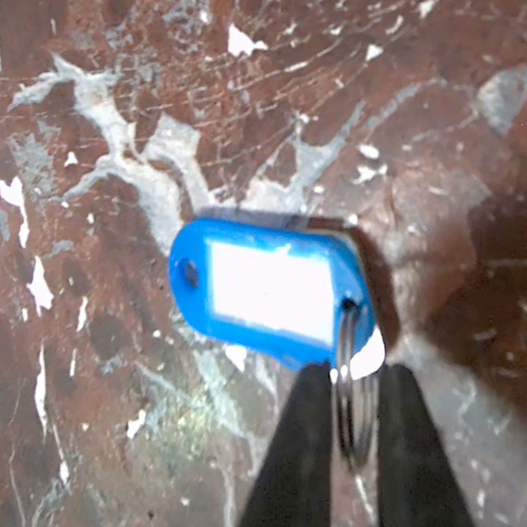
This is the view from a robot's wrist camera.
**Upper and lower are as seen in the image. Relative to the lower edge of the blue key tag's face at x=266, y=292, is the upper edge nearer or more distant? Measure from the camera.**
Nearer.

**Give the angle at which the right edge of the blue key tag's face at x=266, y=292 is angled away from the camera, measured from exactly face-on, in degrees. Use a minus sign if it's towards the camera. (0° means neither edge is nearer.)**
-41

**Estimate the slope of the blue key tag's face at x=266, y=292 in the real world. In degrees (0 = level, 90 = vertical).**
2 degrees.

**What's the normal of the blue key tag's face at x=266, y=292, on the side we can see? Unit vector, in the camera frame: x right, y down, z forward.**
x=-0.61, y=0.34, z=-0.71

